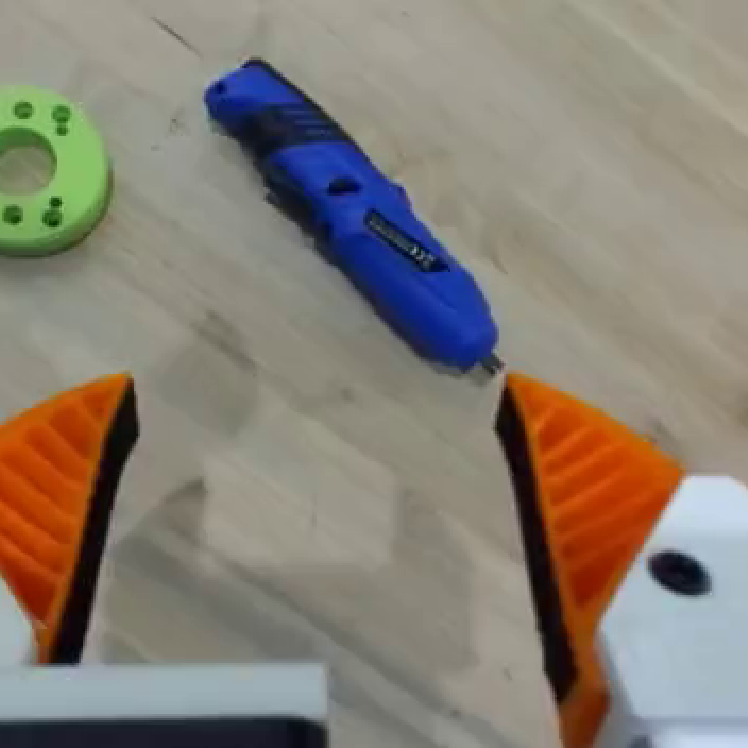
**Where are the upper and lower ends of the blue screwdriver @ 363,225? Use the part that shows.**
224,72 and 496,372

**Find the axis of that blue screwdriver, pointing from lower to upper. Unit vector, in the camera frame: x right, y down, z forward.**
(-0.66, -0.75, 0.02)

